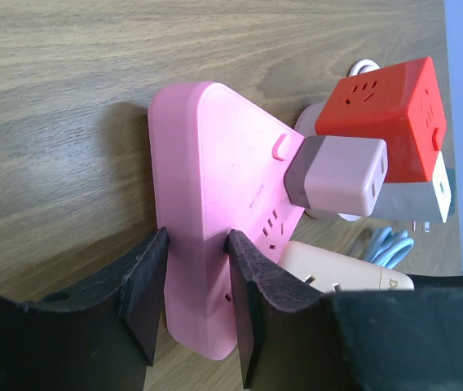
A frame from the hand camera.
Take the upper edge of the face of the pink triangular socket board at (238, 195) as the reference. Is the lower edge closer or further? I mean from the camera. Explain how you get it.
Normal (right, down, forward): (0.80, 0.13, -0.58)
Result: further

